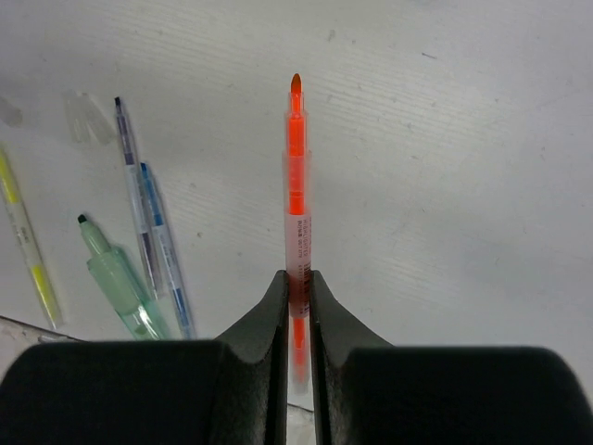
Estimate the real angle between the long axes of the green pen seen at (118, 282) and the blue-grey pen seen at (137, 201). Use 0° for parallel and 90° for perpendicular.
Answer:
20 degrees
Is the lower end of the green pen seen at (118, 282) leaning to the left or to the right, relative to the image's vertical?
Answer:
right
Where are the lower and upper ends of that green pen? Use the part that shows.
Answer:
(156, 345) and (79, 215)
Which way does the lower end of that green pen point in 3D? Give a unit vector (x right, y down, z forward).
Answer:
(0.43, 0.89, 0.15)
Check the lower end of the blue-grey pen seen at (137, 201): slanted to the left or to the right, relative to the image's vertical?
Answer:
right
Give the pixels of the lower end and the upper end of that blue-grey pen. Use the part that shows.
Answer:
(155, 298) and (119, 97)
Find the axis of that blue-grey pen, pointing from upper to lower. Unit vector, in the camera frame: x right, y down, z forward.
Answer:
(0.09, 0.98, 0.19)
